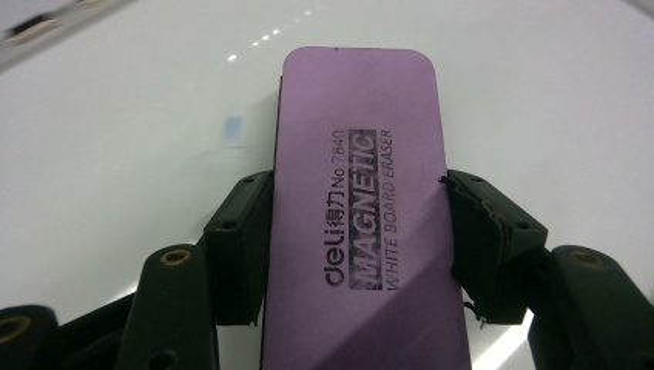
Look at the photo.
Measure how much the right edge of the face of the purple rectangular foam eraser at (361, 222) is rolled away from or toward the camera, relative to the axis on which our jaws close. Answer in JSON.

{"direction": "away", "degrees": 2}

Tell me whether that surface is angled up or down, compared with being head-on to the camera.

up

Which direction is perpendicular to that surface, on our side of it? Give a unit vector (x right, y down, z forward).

(0.03, -0.33, -0.94)

